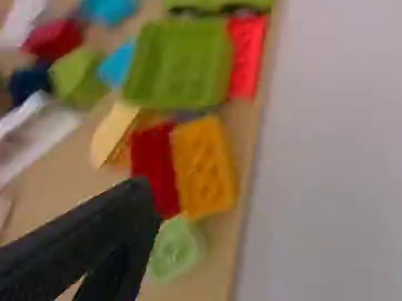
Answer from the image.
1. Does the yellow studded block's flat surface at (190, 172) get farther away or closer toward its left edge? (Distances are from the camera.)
farther away
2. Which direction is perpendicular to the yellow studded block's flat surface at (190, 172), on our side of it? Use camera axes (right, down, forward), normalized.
[-0.36, -0.16, -0.92]
